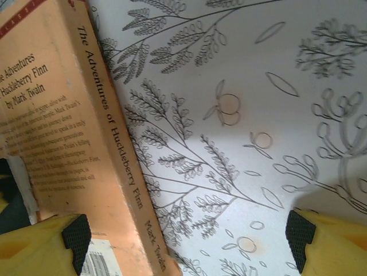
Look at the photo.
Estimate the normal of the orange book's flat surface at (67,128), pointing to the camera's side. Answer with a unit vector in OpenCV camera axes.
[-0.43, 0.27, -0.86]

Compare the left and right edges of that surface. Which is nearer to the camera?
right

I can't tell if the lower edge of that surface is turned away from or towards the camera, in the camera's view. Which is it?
away

